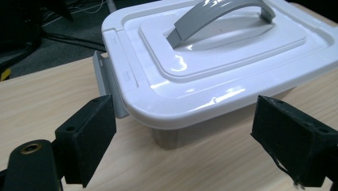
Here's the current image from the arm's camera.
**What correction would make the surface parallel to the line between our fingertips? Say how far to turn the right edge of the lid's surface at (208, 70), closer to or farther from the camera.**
0 degrees.

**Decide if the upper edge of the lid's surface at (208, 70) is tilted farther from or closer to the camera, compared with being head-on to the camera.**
Farther.

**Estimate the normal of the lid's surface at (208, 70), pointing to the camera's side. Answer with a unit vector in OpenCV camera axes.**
x=0.00, y=-0.58, z=-0.81

